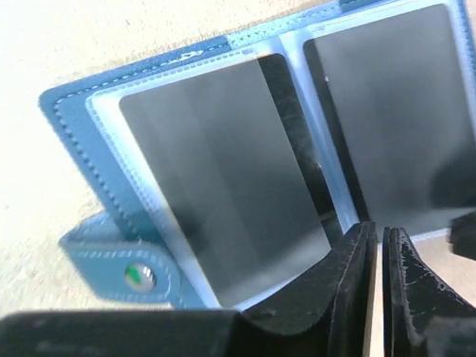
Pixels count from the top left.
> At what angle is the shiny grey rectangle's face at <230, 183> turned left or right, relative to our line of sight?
Right by 5 degrees.
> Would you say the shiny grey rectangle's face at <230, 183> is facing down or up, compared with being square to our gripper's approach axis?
Up.
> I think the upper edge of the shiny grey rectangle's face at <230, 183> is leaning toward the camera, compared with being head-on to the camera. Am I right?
Yes.
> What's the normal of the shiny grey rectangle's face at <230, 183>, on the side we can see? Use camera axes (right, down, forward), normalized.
(0.10, 0.22, -0.97)
